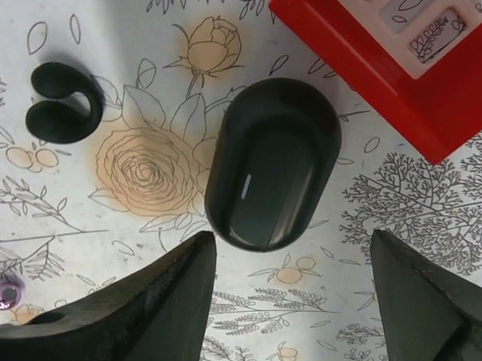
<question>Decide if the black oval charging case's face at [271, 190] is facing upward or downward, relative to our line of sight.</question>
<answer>downward</answer>
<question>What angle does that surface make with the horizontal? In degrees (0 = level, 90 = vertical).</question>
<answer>5 degrees</answer>
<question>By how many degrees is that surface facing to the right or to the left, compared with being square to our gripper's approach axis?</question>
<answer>to the left by 3 degrees</answer>
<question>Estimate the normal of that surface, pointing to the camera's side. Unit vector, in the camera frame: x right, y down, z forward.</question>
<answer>x=-0.17, y=0.50, z=-0.85</answer>
